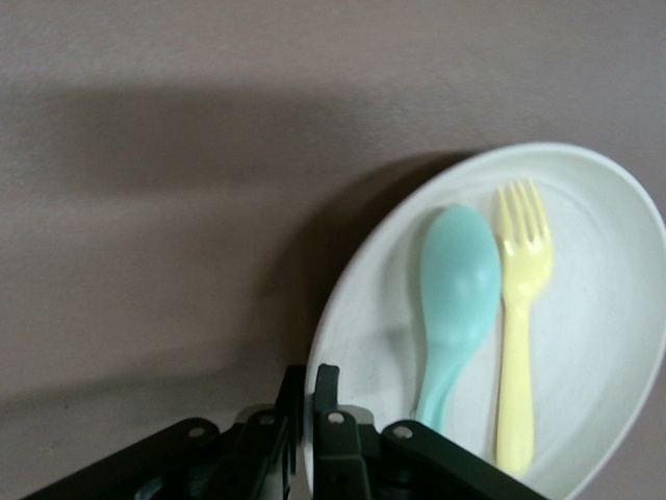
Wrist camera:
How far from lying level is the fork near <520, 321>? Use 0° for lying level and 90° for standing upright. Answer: 1°.
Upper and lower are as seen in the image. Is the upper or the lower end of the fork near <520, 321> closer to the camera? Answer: The upper end.
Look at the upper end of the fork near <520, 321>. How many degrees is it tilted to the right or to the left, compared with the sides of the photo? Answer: To the right by 4°.
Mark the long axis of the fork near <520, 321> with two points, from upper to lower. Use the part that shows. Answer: <530, 180> and <507, 473>
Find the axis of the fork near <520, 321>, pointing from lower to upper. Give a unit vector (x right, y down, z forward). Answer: x=-0.06, y=-0.96, z=-0.27
